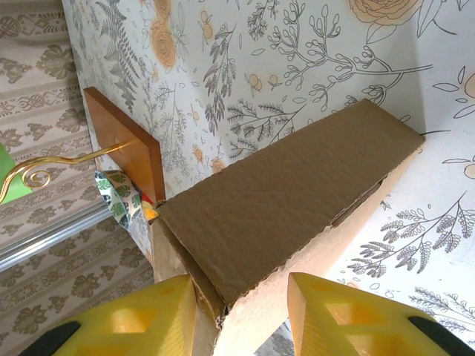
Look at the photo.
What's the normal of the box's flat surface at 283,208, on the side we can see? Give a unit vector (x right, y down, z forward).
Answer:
[0.16, -0.65, -0.74]
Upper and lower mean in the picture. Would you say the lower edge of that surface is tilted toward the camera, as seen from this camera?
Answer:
yes
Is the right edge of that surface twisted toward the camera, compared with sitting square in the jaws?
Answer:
no
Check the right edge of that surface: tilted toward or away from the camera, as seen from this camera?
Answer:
away
